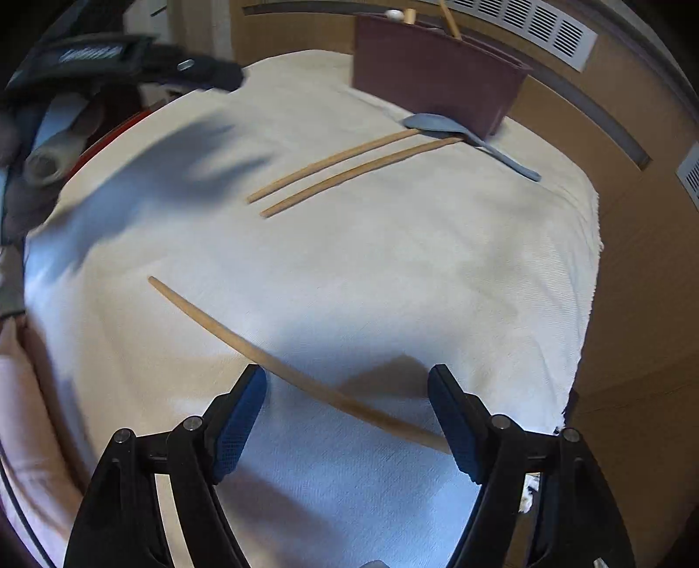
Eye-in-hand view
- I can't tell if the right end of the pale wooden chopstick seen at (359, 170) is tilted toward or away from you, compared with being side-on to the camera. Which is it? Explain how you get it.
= Ends: right (462, 137); left (261, 216)
Axis, left to right (right, down, forward): x=0.80, y=-0.51, z=0.32
Result: away
